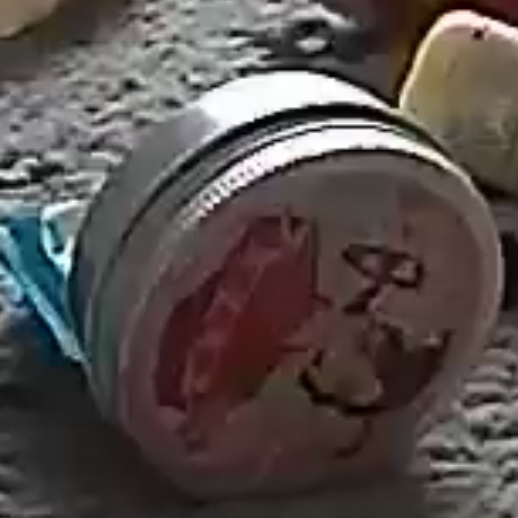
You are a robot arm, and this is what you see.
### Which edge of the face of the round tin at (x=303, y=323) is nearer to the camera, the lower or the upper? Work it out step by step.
Normal (right, down, forward): x=0.42, y=0.49, z=-0.77
Result: Upper

